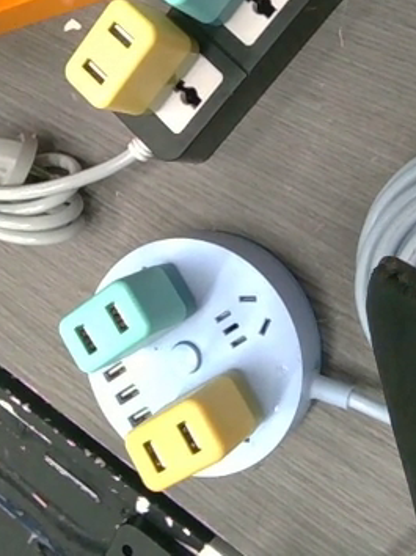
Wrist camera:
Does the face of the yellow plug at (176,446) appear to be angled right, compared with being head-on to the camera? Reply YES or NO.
NO
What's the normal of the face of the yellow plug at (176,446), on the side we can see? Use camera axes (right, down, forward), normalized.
(-0.40, 0.13, -0.90)
